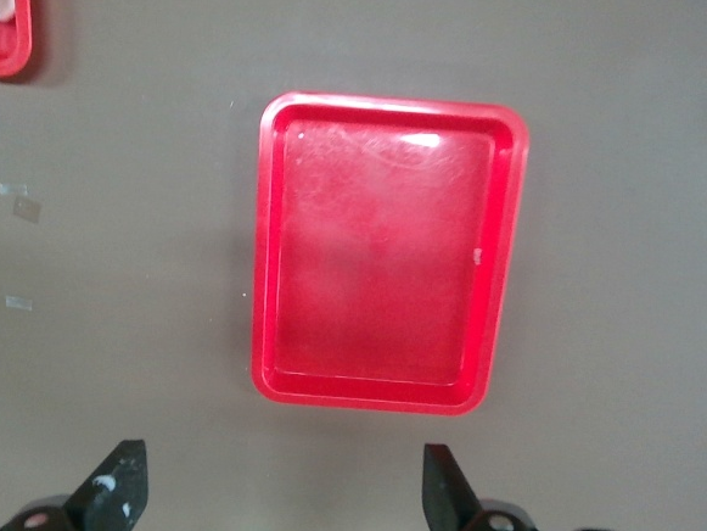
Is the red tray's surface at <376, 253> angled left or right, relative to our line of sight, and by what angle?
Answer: 5° right
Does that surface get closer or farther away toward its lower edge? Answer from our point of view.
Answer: Farther away
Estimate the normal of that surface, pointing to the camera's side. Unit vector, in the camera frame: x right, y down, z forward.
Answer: x=0.04, y=0.20, z=-0.98
